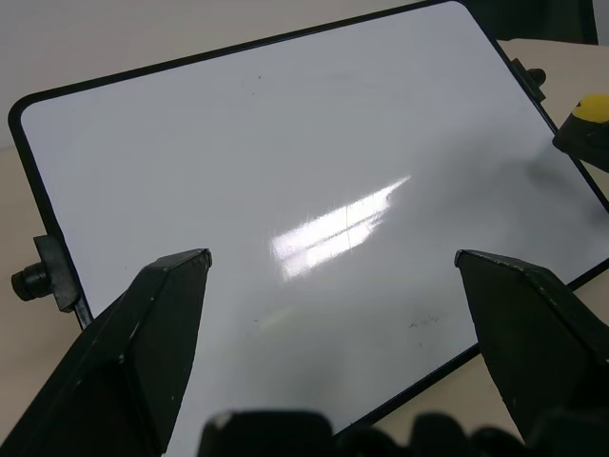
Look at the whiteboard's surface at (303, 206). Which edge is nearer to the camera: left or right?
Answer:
the left edge
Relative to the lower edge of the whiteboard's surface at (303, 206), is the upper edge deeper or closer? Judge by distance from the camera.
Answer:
deeper
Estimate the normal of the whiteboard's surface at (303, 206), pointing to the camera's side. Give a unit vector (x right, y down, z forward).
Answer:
x=0.21, y=-0.35, z=-0.91
